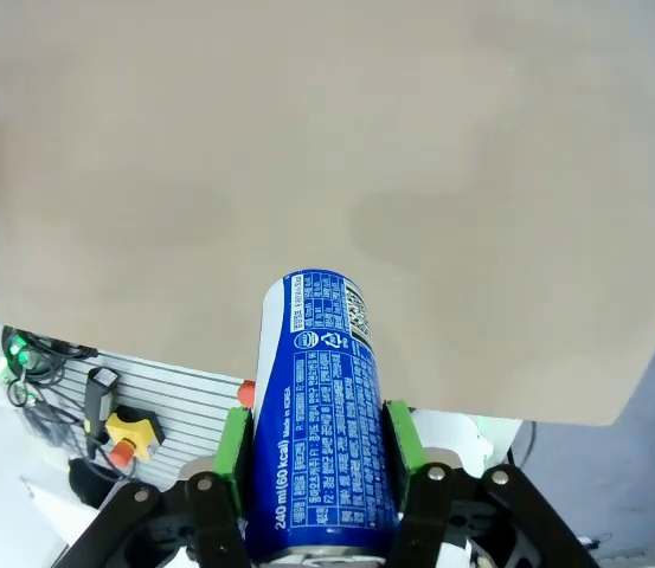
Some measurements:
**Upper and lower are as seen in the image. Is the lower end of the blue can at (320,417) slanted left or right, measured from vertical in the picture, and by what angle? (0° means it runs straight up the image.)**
right by 3 degrees

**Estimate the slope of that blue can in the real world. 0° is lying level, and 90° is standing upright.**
77 degrees

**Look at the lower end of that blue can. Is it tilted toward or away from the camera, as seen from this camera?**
toward the camera

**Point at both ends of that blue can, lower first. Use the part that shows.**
(326,563) and (312,270)

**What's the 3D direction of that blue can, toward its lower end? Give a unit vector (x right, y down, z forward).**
[0.06, 0.52, -0.85]

